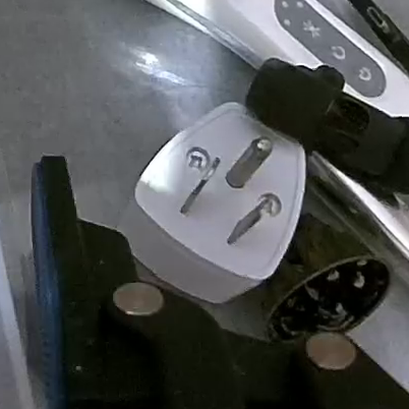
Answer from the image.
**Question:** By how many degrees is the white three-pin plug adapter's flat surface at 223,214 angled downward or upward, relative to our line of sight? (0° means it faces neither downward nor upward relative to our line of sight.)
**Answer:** Up by 19 degrees.

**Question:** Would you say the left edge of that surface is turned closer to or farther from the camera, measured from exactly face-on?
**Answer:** Closer.

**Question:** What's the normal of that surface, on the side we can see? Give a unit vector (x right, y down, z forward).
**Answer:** (0.24, -0.33, -0.91)

